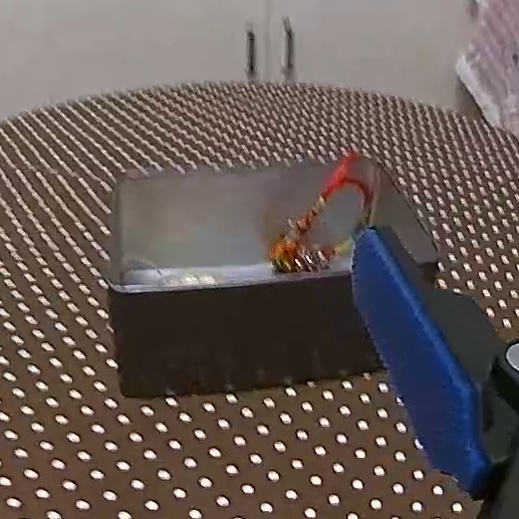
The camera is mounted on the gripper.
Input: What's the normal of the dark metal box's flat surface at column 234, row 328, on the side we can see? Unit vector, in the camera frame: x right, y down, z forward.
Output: (0.17, 0.60, -0.78)
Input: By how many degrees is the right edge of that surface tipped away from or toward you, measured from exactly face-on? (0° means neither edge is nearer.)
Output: 10 degrees away
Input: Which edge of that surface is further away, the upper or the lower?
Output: lower
